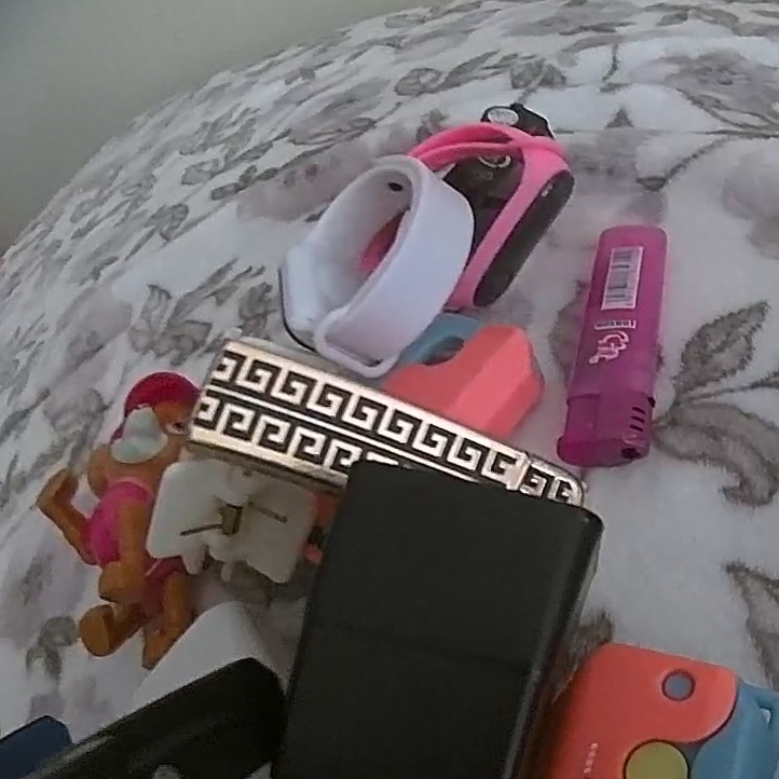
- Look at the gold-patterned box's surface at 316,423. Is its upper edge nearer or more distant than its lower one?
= more distant
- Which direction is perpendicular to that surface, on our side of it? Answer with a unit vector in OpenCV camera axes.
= [0.13, -0.20, -0.97]
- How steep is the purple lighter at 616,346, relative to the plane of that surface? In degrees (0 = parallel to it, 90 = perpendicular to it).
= 22 deg
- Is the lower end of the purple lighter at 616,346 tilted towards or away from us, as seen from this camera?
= towards us
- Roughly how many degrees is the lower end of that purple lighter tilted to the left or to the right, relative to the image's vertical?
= to the left by 7 deg
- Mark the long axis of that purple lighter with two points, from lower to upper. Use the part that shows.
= 602,470 and 633,223
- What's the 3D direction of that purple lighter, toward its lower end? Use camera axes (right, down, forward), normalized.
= [-0.22, 0.79, -0.57]
